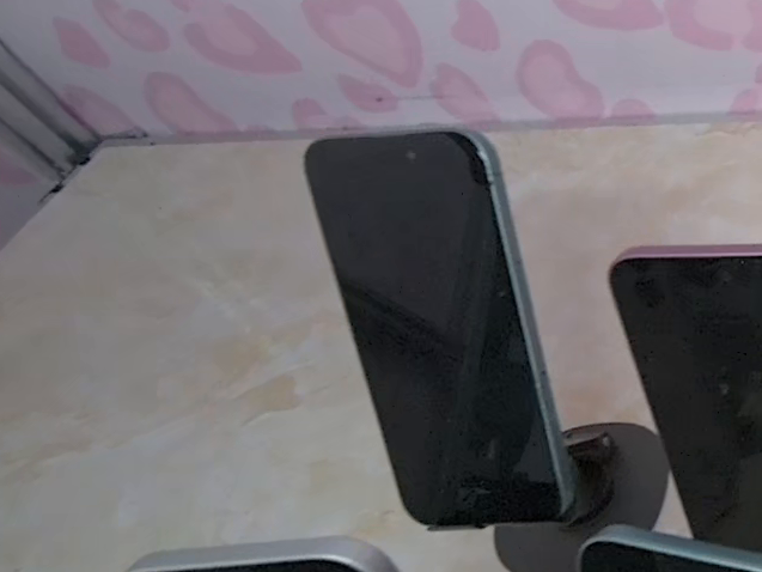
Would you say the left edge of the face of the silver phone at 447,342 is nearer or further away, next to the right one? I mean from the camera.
Further away.

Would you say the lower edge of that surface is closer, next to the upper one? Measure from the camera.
Nope.

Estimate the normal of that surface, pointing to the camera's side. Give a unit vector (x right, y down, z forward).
x=-0.61, y=0.21, z=-0.76

